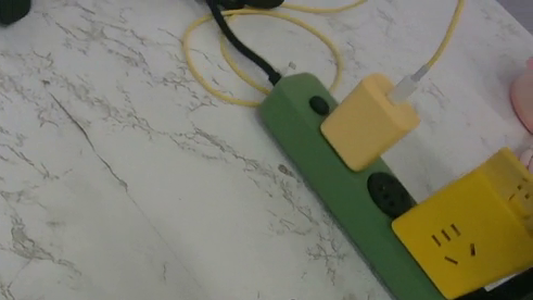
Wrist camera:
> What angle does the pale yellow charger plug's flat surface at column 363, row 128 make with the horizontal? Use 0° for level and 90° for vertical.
78°.
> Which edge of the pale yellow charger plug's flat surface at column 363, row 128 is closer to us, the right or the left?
Right.
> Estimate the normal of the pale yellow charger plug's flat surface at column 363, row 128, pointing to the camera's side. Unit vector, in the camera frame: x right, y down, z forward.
[-0.59, 0.21, -0.78]
